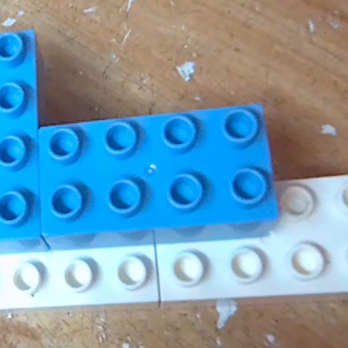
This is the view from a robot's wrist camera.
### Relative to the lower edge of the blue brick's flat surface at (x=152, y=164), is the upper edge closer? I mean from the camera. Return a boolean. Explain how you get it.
Normal (right, down, forward): x=0.05, y=-0.31, z=-0.95
Result: False

